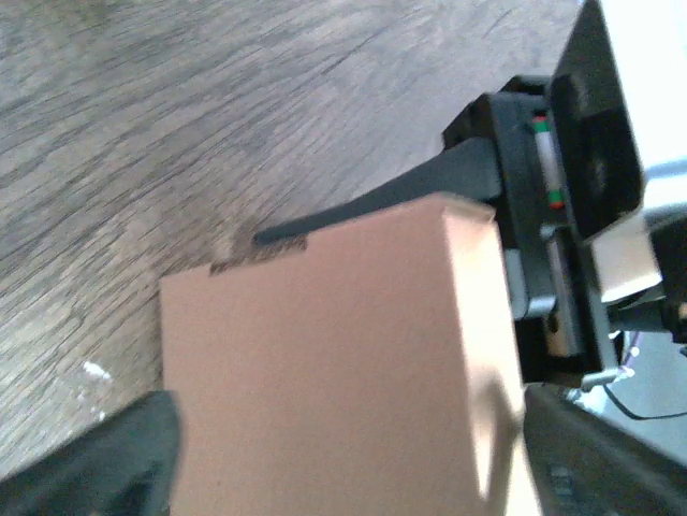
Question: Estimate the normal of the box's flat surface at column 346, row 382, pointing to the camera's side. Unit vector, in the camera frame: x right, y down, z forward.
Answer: [-0.65, -0.06, -0.76]

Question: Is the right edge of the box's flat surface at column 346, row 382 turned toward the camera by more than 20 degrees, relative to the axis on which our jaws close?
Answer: yes

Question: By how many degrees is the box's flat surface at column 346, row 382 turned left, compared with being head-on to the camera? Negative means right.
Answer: 41

